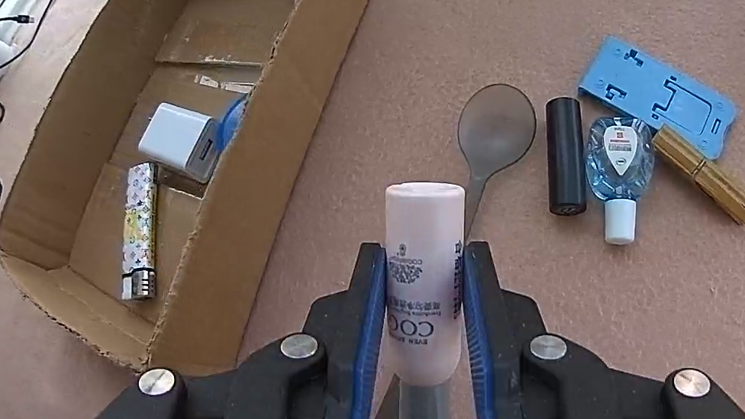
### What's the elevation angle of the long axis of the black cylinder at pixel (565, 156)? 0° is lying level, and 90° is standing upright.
2°

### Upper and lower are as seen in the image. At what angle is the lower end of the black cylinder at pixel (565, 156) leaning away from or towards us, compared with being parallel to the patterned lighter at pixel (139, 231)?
towards by 2°

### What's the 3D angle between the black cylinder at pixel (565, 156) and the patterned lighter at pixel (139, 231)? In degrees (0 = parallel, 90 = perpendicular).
12°

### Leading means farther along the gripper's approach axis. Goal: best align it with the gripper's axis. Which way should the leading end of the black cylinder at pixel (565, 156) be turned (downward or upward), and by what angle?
turn it down by 50°

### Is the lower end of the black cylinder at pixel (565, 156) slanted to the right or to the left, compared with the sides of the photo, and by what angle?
right by 5°

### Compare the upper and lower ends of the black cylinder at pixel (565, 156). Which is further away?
upper

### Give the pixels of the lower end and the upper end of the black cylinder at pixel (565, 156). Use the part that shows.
(569, 216) and (559, 96)

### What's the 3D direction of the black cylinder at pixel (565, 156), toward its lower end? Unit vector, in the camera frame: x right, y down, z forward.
[-0.08, 0.96, -0.28]

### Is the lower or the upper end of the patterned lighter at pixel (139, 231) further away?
upper

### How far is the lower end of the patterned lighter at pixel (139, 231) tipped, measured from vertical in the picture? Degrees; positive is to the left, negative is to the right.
3

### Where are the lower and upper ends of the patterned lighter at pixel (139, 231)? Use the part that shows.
(138, 301) and (144, 161)

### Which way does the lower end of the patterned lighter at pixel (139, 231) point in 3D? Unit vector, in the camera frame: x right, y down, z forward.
[0.12, 0.94, -0.33]

